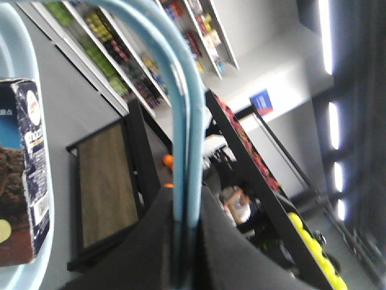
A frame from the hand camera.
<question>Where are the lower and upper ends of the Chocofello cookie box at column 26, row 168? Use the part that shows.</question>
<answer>column 28, row 262 and column 24, row 79</answer>
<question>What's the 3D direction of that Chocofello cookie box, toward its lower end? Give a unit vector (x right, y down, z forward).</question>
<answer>[-0.06, 0.98, 0.18]</answer>
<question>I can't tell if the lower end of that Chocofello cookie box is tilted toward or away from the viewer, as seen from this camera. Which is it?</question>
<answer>away</answer>
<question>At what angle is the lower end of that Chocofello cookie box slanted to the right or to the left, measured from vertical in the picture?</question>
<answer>right by 1 degree</answer>
